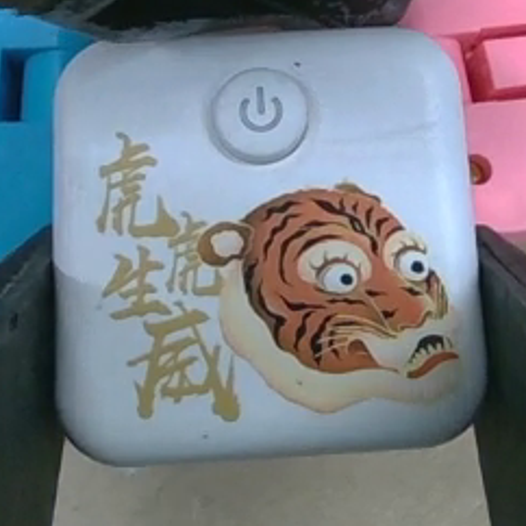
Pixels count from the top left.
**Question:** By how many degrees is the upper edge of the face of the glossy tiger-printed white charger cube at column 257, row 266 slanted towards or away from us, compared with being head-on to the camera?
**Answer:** Away from us by 2 deg.

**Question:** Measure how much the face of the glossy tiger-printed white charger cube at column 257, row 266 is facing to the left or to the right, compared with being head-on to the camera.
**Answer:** To the right by 2 deg.

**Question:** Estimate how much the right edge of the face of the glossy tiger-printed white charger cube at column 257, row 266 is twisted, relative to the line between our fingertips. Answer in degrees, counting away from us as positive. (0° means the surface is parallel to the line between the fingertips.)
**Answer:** 3

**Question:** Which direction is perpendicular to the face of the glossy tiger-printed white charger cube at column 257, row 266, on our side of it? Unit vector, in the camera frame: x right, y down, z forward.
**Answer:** [0.03, -0.04, -1.00]

